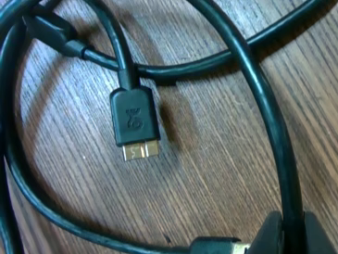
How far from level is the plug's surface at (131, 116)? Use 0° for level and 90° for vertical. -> 10 degrees
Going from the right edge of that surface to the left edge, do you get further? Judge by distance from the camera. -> yep
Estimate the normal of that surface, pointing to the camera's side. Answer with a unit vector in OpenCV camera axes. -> [-0.35, -0.05, -0.94]
